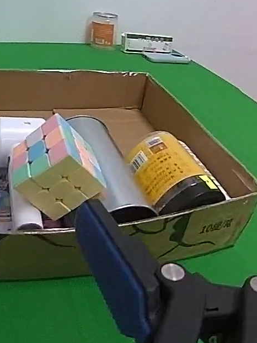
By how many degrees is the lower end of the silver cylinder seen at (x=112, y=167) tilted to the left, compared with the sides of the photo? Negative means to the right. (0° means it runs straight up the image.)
-25
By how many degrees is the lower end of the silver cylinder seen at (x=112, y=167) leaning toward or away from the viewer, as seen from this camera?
46° toward the viewer
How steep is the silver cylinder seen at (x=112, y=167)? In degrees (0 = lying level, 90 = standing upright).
6°
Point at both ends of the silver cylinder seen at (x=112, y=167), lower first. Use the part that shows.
(x=138, y=225) and (x=84, y=109)
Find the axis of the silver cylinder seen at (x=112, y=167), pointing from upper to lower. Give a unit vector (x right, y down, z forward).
x=0.35, y=0.65, z=-0.68
